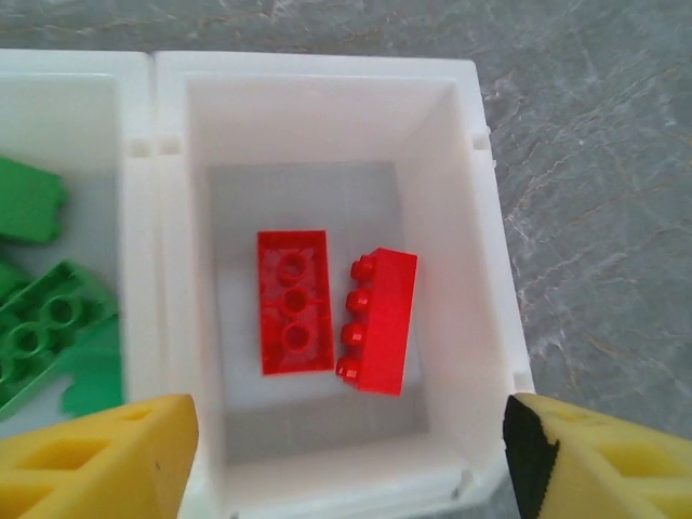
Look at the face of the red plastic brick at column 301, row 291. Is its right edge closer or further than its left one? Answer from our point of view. further
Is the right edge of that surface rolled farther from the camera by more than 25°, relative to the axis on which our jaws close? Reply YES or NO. NO
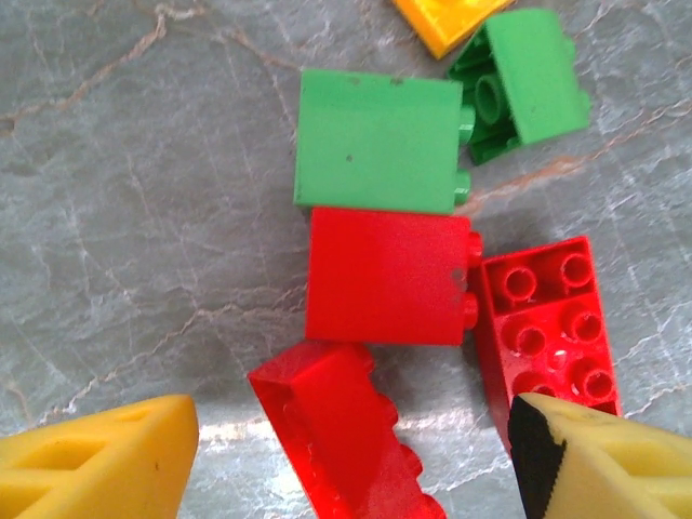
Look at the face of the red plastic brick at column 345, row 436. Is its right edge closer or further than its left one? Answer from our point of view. further
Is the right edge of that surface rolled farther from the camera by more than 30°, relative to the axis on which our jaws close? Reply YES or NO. NO
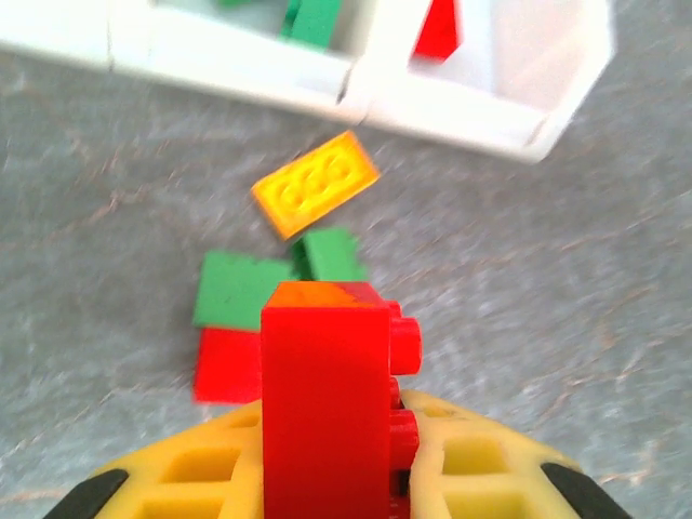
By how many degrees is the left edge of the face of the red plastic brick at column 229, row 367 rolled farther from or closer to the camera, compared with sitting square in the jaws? 22° closer
